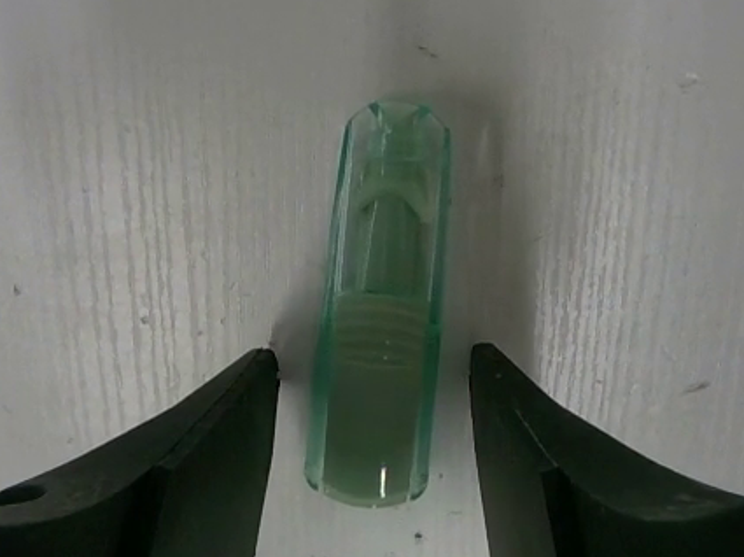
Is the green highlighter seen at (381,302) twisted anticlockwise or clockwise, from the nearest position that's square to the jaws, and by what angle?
8 degrees clockwise.
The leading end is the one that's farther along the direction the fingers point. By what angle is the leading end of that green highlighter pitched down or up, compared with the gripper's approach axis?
49 degrees up.
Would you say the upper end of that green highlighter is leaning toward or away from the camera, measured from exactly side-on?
Toward.
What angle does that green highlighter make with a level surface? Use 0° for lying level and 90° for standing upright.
8 degrees.
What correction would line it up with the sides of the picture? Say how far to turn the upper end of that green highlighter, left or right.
Turn it 5 degrees left.
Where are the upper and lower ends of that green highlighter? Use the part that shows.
(398,103) and (363,506)
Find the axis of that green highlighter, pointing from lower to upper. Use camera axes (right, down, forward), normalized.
x=0.08, y=-0.98, z=-0.17
